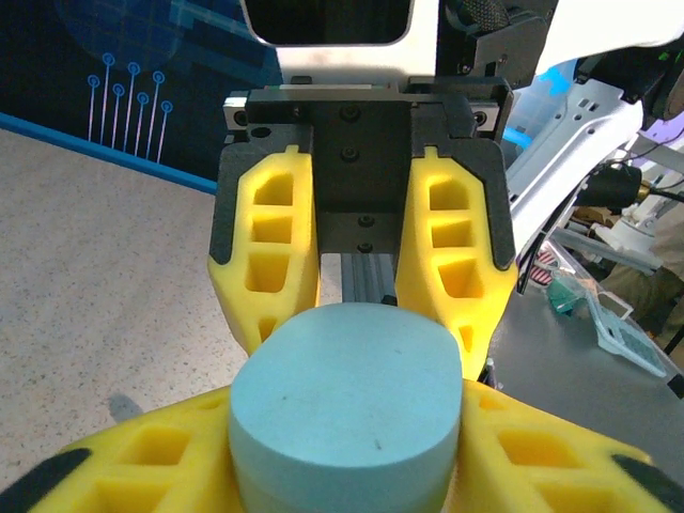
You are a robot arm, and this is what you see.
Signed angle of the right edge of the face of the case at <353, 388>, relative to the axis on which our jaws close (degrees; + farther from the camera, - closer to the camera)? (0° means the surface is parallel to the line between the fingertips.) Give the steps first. Normal (right, down, forward): x=0.04, y=-0.89, z=-0.45
Line between the fingertips: x=1.00, y=0.00, z=-0.02
Result: 3
